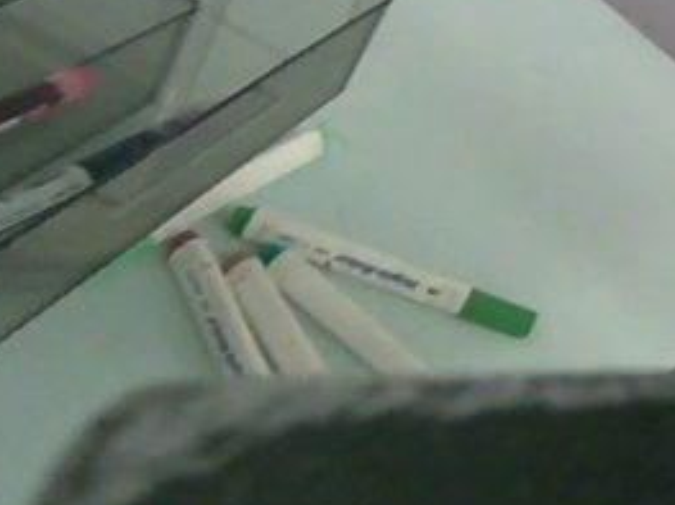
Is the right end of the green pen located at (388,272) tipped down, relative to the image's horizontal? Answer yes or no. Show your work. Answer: Ends: right (533,327); left (229,211)
Result: Yes.
